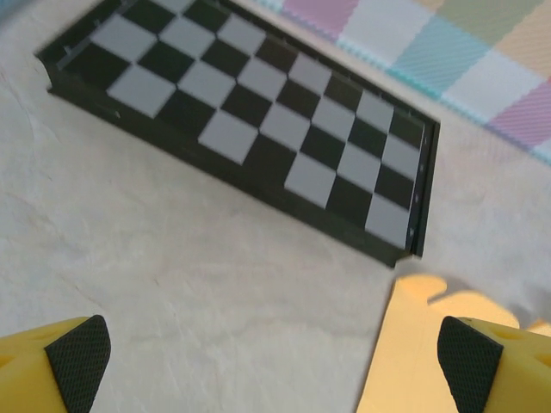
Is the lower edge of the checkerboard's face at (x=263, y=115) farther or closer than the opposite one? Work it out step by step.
Normal (right, down, forward): [0.33, -0.40, -0.86]
Result: closer
